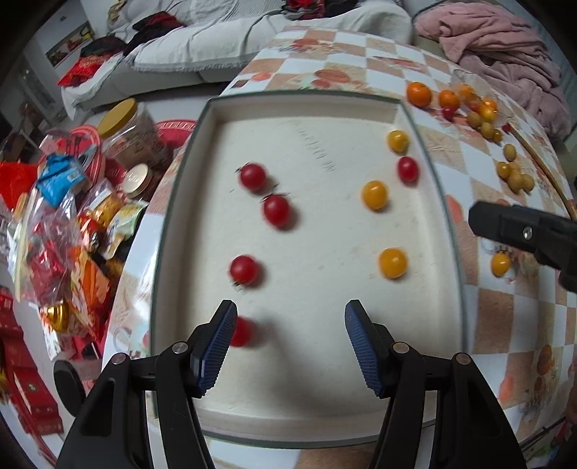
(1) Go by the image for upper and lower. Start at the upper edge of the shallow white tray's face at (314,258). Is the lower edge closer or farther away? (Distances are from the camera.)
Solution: closer
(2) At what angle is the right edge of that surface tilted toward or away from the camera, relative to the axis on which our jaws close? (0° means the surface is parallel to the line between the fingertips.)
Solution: toward the camera by 3°
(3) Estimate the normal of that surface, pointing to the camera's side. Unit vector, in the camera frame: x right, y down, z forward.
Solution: (-0.05, -0.38, -0.93)
